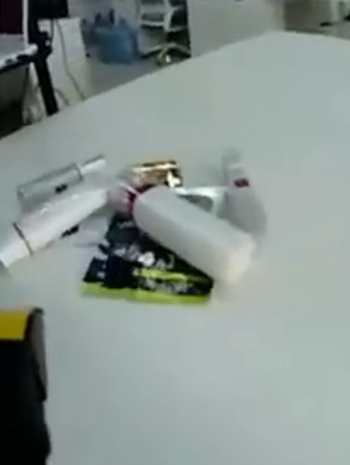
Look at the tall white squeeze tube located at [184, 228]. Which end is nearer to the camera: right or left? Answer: the right end
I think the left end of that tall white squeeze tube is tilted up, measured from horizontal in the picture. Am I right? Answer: yes
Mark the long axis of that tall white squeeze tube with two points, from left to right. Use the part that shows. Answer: [122, 187] and [247, 267]
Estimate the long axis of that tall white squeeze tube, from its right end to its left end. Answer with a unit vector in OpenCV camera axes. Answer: (-0.72, -0.48, 0.51)
